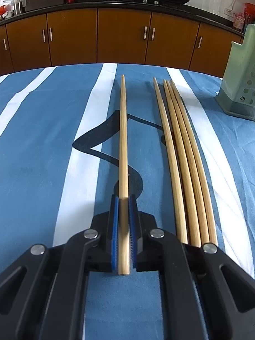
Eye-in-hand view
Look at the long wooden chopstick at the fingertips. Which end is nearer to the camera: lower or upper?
the lower end

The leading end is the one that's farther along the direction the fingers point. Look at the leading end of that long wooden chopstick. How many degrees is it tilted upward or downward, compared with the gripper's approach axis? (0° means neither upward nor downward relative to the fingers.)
37° upward

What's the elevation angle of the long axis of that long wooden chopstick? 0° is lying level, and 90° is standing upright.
1°

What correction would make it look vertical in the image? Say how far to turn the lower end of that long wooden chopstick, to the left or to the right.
0°

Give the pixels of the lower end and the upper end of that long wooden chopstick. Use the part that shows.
124,274 and 123,74

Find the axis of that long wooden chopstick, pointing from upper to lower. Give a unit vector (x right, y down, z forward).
(0.02, 0.83, -0.55)

